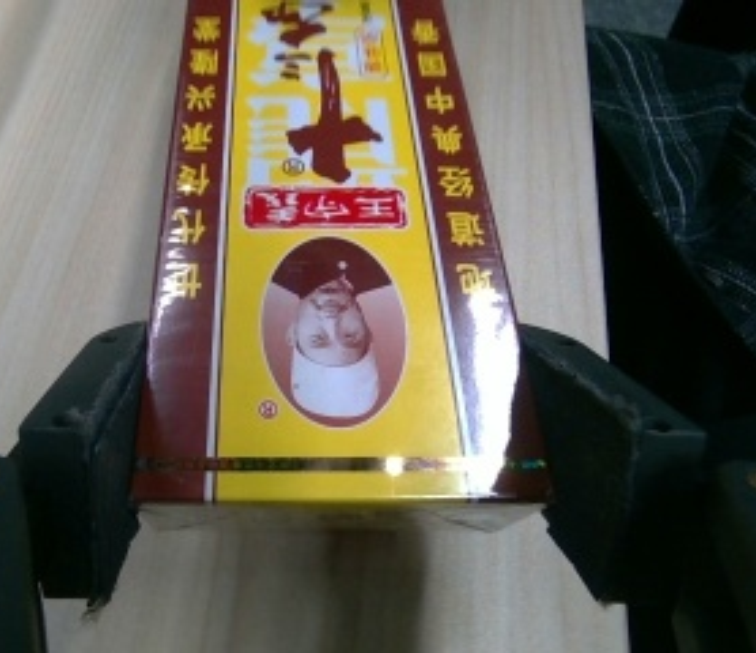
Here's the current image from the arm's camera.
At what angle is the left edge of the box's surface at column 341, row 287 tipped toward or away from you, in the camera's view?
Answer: Toward by 7°.
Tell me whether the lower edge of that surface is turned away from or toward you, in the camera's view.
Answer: Toward.
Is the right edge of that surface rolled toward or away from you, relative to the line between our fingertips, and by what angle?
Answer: 0°.
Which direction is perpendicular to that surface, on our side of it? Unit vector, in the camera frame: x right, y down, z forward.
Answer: [0.15, -0.48, -0.87]
